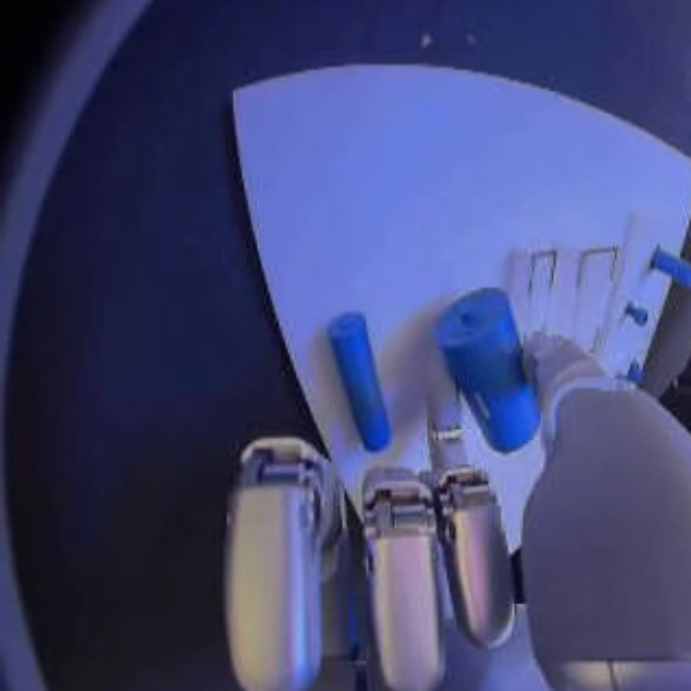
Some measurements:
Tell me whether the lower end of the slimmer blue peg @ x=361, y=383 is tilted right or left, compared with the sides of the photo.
Right

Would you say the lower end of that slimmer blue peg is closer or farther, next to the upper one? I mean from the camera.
Farther

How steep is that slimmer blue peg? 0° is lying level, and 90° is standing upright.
1 degree

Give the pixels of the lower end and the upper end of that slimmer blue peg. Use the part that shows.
x=382, y=451 and x=343, y=313

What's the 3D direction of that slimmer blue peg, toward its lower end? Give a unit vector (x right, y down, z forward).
(0.30, 0.86, 0.42)

